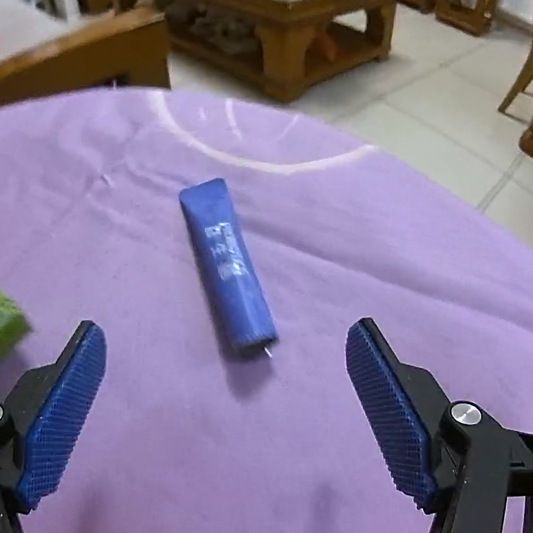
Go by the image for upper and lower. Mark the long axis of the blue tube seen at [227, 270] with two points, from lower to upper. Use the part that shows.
[256, 357] and [198, 183]
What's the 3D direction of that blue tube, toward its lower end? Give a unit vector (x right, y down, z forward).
x=0.31, y=0.75, z=-0.58
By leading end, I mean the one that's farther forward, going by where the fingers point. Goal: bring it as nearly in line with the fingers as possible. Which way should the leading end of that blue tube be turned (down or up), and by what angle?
turn it down by 30 degrees
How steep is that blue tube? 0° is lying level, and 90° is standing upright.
3 degrees
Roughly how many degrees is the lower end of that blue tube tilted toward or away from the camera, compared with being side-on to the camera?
toward by 39 degrees
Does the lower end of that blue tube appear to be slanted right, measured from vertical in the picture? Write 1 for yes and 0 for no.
1
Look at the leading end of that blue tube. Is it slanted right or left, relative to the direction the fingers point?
left
